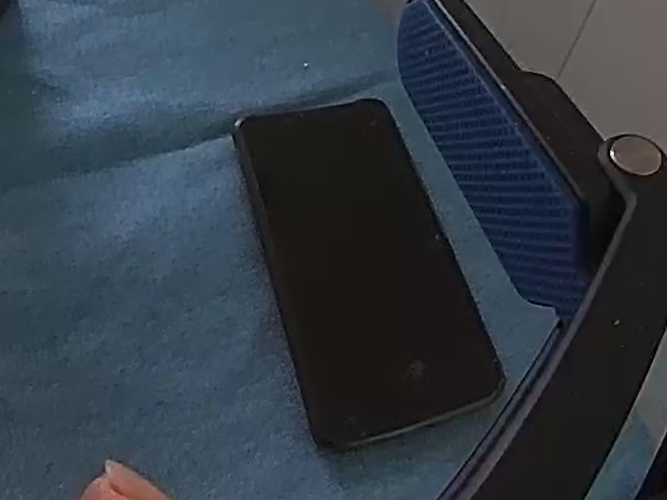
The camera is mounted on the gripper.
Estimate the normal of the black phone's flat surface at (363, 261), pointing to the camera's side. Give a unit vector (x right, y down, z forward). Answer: (0.21, -0.47, -0.86)
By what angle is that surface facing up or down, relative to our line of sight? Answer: 28 degrees up
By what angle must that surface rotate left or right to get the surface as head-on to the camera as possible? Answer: turn it 16 degrees left
